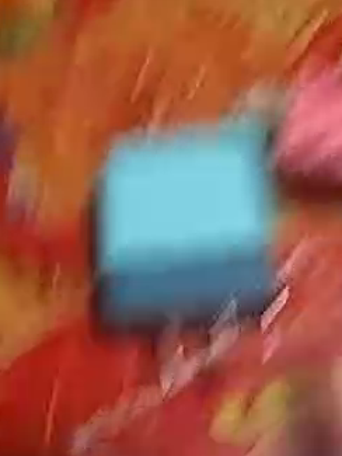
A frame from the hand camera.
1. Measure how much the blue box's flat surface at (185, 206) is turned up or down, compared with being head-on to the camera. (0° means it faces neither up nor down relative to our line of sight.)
up by 23 degrees
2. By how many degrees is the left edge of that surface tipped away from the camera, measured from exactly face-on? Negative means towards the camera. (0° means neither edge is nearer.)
3
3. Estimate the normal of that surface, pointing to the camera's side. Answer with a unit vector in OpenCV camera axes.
[-0.06, -0.38, -0.93]
